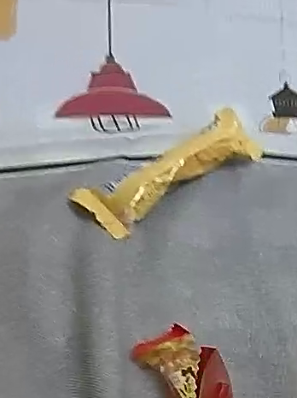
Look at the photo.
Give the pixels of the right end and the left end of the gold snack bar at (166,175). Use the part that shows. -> (246,122) and (88,230)
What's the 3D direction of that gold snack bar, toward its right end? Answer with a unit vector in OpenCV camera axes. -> [0.73, -0.51, 0.46]
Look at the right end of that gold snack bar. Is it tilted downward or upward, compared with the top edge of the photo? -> up
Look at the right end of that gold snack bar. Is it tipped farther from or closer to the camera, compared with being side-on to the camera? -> farther
